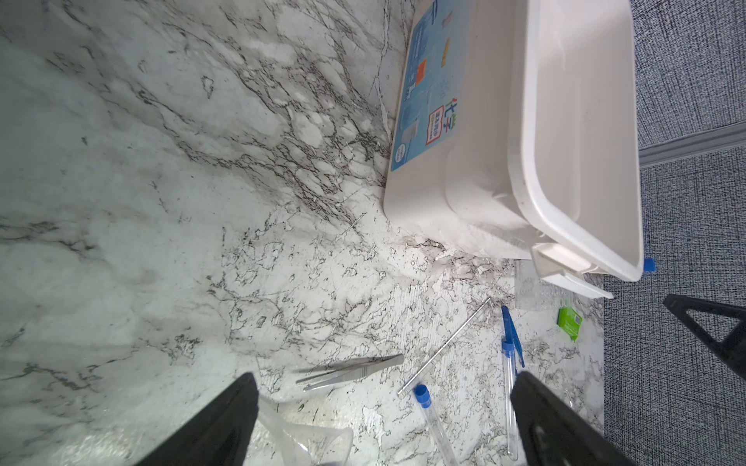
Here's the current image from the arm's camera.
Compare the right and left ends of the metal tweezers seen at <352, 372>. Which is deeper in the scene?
The right end.
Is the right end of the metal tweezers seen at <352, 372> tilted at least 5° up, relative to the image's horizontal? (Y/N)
Y
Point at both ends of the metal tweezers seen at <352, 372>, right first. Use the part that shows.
<404, 358> and <296, 388>
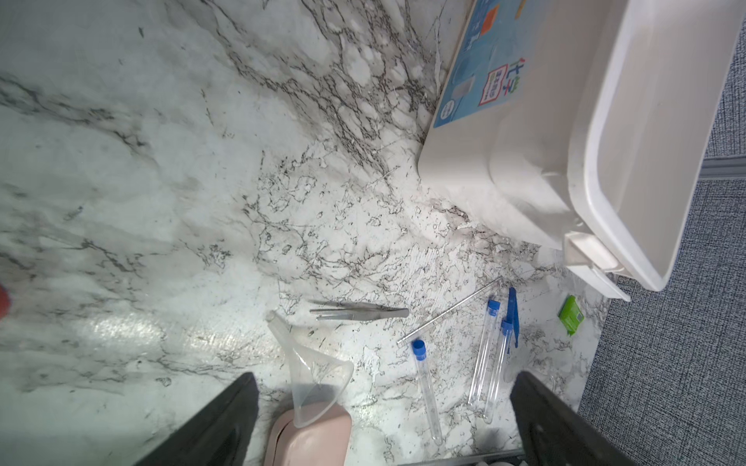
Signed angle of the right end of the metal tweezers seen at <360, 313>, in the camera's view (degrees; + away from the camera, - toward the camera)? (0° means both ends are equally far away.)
27
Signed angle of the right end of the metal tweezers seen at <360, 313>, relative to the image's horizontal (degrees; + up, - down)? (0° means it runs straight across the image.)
1
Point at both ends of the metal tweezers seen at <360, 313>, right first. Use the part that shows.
<409, 312> and <310, 315>
